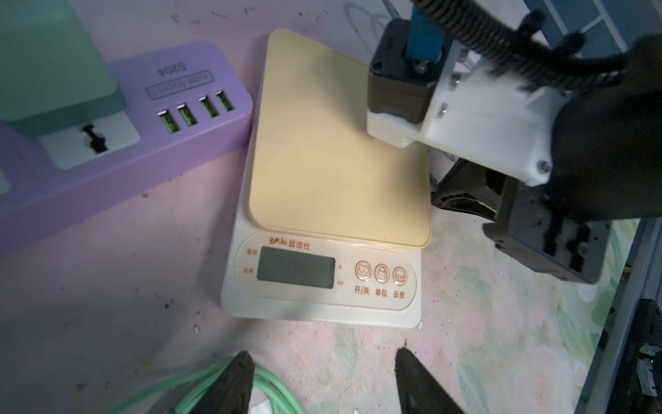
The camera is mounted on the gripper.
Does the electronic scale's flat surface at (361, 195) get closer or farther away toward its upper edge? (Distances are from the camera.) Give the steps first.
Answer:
Normal (right, down, forward): x=0.34, y=-0.23, z=-0.91
Result: farther away
